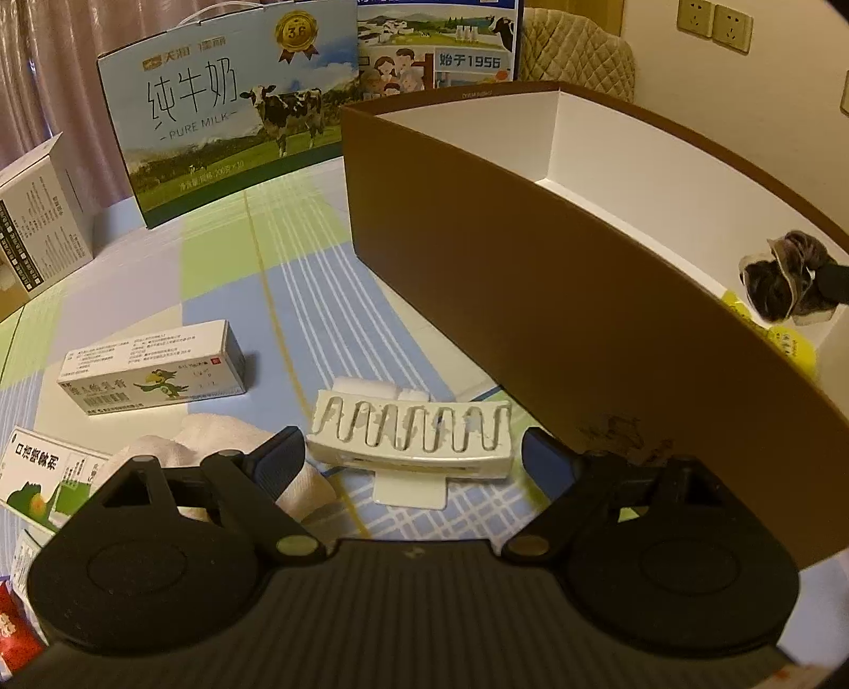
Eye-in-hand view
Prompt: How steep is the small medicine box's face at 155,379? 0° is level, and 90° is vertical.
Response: 89 degrees

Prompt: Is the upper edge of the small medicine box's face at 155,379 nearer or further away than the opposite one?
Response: Nearer

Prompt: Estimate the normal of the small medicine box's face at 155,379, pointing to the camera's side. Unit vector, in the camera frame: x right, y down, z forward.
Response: (0.25, 0.73, -0.64)

